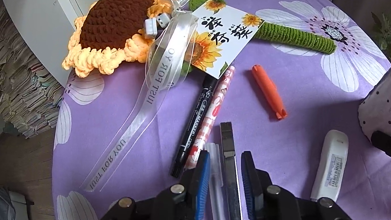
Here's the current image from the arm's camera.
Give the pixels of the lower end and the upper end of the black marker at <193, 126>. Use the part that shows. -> <174, 176> and <214, 77>
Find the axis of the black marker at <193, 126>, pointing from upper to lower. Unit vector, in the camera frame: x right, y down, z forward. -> x=-0.36, y=0.85, z=-0.38
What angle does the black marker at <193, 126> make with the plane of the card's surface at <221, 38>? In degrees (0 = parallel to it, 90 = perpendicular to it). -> 7 degrees
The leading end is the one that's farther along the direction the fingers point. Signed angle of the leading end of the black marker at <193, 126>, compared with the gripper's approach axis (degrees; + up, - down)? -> 48
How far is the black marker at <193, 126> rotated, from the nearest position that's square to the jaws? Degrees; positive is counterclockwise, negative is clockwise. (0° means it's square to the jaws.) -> -22
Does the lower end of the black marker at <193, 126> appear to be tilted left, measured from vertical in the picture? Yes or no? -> yes
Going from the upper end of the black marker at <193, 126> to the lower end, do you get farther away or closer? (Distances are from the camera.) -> closer
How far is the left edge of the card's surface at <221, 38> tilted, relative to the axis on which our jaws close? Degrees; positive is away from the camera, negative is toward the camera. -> -2
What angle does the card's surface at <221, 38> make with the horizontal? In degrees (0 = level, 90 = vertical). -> 10 degrees
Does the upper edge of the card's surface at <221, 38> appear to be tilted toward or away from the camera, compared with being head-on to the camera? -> away
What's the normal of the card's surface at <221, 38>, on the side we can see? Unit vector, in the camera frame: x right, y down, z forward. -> x=-0.13, y=-0.34, z=-0.93
